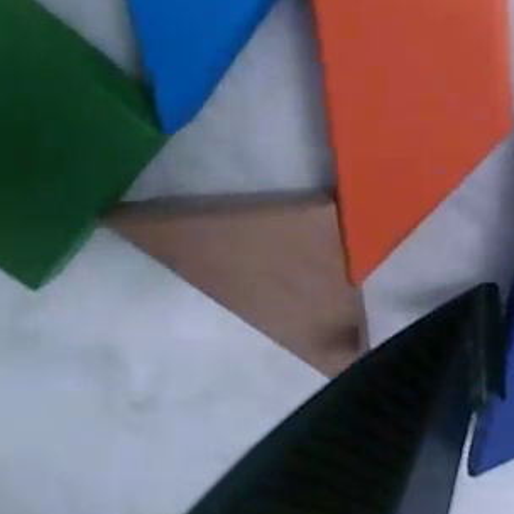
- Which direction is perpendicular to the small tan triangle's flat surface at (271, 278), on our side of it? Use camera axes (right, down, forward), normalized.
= (-0.25, 0.41, -0.88)
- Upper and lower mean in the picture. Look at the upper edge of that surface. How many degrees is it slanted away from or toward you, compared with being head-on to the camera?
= 27° toward me
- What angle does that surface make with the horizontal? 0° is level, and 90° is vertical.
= 5°
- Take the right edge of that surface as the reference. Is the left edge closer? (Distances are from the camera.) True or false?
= False
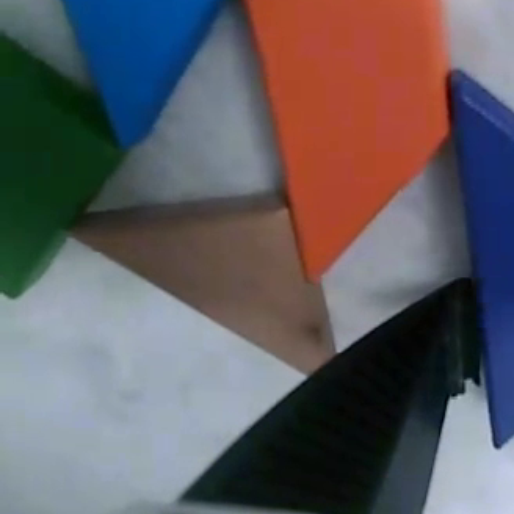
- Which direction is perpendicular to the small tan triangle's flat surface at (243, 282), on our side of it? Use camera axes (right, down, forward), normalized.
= (-0.28, 0.52, -0.81)
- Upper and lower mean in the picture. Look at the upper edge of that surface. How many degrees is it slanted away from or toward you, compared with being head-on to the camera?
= 35° toward me
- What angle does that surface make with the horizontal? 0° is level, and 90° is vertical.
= 4°
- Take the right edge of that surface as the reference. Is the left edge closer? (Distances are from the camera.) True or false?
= False
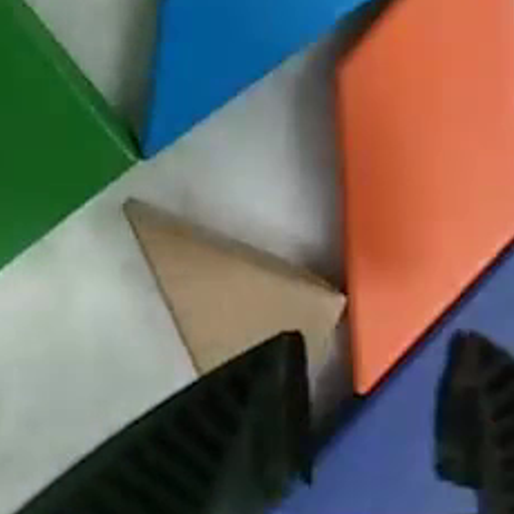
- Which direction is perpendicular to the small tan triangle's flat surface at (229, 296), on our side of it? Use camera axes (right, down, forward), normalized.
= (-0.02, 0.27, -0.96)
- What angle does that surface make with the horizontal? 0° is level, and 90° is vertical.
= 3°
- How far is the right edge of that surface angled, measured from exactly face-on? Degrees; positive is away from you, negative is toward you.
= -3
